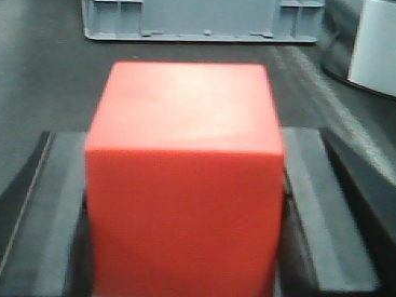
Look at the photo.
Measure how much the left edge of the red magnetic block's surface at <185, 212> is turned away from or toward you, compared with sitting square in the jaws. 1° toward
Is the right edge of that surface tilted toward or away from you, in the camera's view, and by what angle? 3° away
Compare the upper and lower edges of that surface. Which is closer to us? upper
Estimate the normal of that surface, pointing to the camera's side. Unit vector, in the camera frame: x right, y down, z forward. [0.06, 0.55, -0.83]
